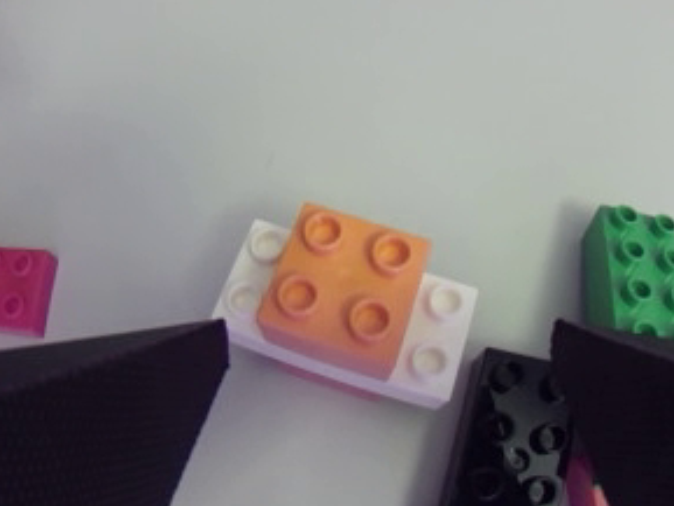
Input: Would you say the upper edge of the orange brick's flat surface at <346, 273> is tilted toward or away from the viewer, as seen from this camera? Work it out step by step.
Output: Normal (right, down, forward): (0.02, -0.39, -0.92)
Result: Away
